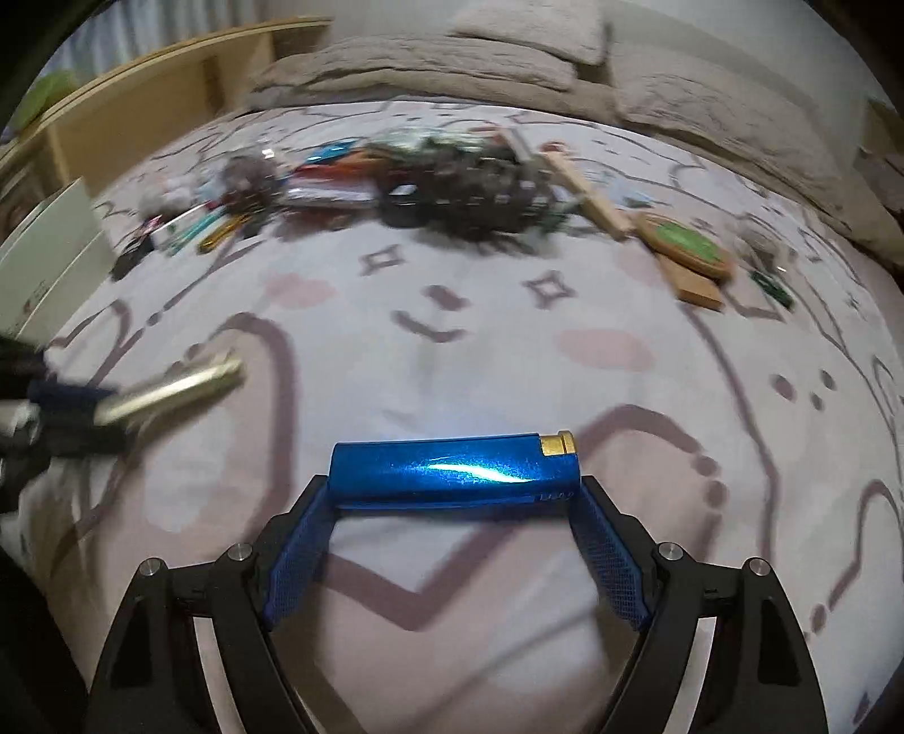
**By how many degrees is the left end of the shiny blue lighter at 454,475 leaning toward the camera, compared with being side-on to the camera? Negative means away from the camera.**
-2

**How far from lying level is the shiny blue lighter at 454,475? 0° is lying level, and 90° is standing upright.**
3 degrees.

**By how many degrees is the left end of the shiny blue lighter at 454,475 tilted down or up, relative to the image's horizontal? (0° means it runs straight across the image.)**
3 degrees down.

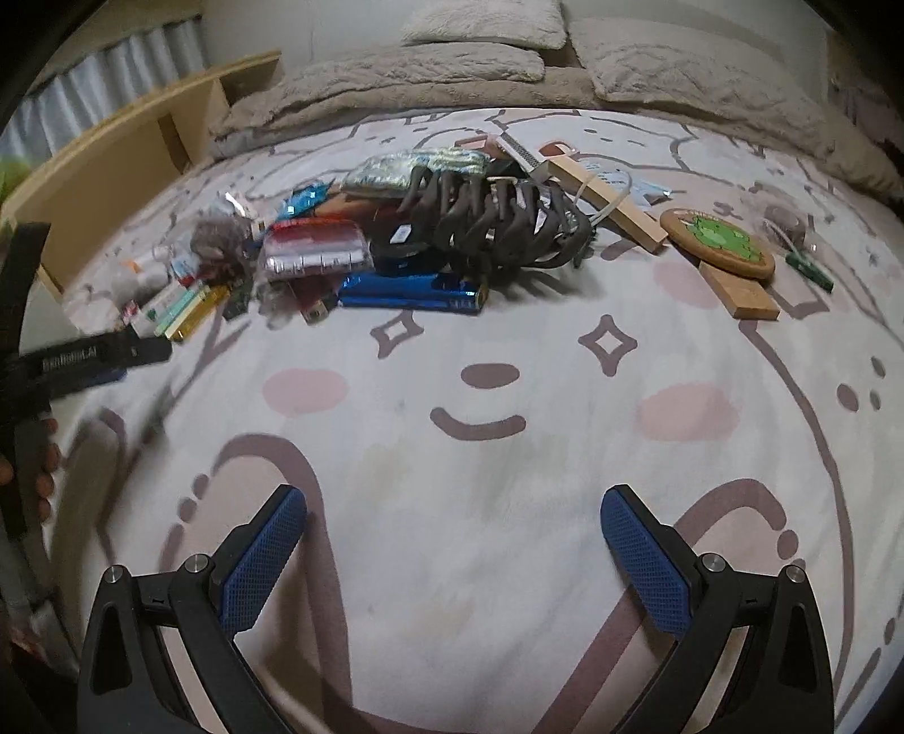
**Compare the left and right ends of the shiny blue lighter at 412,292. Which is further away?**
Left.

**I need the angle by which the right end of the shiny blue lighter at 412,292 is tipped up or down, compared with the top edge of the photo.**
2 degrees down.

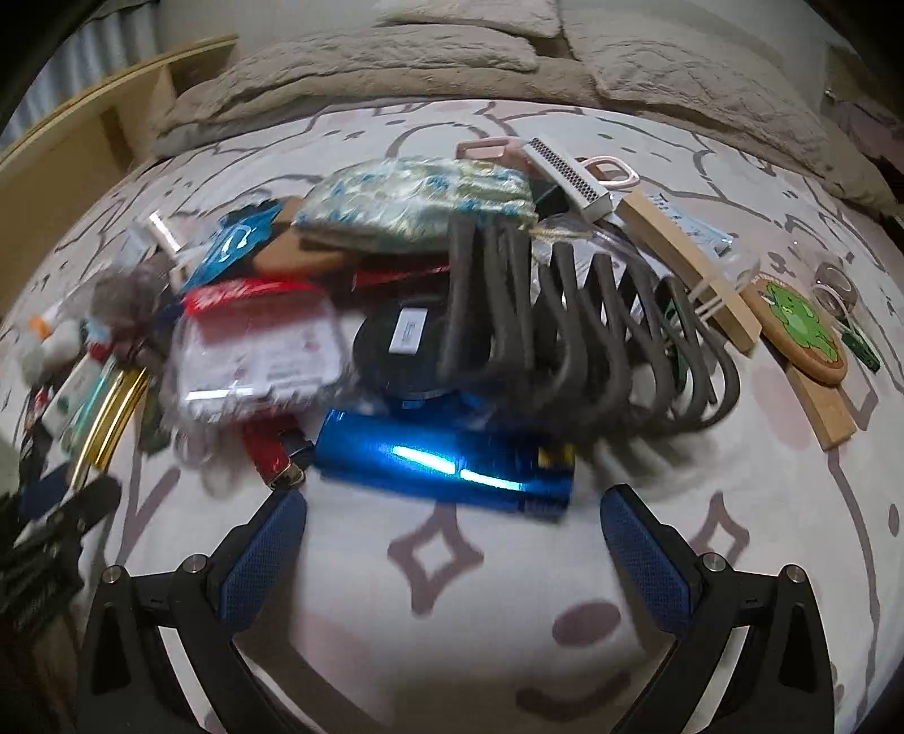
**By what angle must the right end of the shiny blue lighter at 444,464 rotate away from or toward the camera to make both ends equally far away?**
Turn it 9 degrees away from the camera.

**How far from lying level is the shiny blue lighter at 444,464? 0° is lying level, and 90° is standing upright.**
1 degree.

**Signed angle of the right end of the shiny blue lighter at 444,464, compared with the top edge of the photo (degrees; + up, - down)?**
-11

